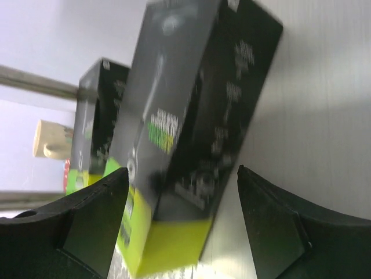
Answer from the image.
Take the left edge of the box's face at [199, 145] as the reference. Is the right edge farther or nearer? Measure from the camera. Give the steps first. Normal (right, down, forward): [0.56, 0.30, -0.77]
Result: Farther
